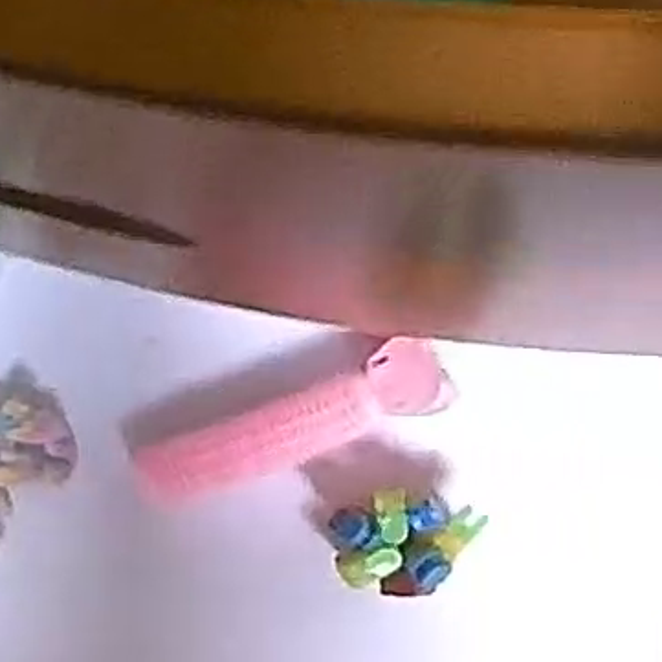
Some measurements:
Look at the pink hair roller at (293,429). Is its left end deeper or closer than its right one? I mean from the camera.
Deeper.

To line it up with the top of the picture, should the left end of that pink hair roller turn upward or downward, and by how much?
Turn it up by 22°.

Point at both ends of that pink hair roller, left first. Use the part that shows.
(142,485) and (440,363)

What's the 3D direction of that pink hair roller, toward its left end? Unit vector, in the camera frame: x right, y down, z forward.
[-0.88, 0.44, 0.16]

